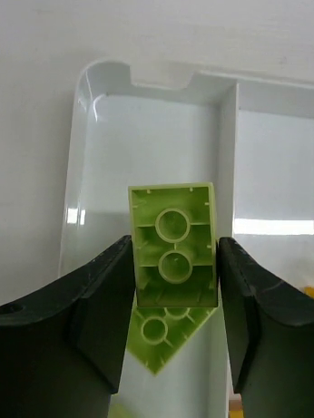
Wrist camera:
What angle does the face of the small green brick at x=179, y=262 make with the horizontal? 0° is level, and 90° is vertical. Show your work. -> Normal (right, down, forward): x=-0.22, y=0.07, z=-0.97
Up: x=0.07, y=-0.11, z=-0.99
Result: 20 degrees
